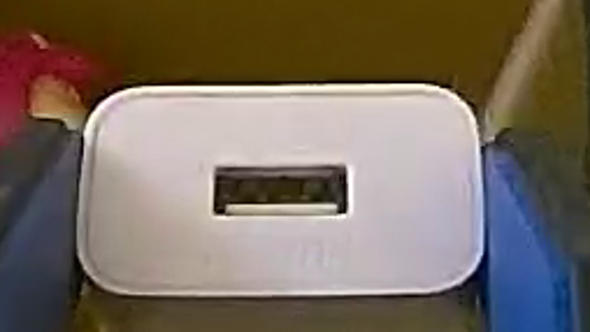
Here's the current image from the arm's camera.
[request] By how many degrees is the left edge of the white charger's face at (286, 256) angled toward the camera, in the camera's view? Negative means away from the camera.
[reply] -1
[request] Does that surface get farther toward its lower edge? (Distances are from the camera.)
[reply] No.
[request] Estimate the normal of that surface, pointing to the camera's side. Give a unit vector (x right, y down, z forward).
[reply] [-0.01, -0.37, -0.93]
